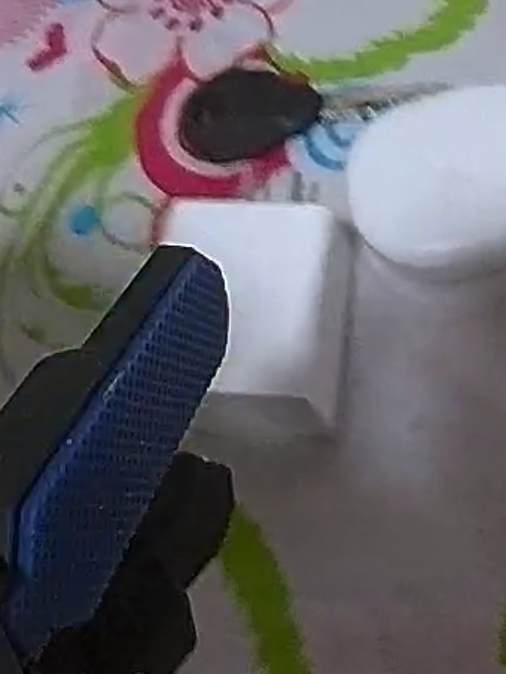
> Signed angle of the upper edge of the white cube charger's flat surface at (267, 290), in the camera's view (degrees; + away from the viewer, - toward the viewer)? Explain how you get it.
Normal (right, down, forward): x=-0.29, y=-0.37, z=-0.88
Result: 26
